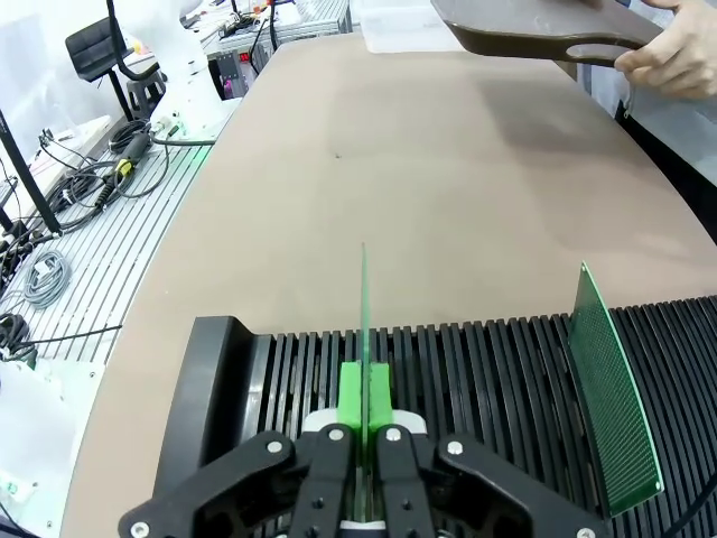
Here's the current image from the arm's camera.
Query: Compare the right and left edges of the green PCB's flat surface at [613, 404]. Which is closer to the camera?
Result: Right
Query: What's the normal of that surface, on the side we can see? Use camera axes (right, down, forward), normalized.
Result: [-0.95, 0.20, 0.22]
